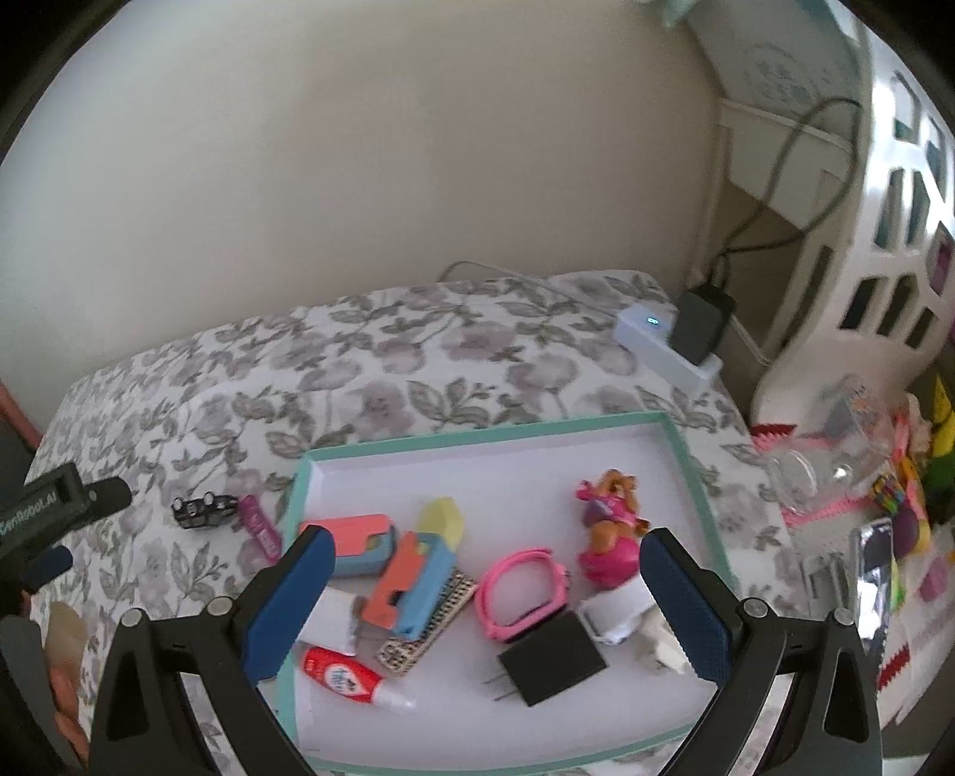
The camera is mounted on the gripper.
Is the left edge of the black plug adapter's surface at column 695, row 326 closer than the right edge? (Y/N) N
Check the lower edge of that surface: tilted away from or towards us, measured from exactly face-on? Away from us
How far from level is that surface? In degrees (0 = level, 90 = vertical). 88°
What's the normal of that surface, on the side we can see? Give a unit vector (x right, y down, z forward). [-0.78, 0.47, -0.41]
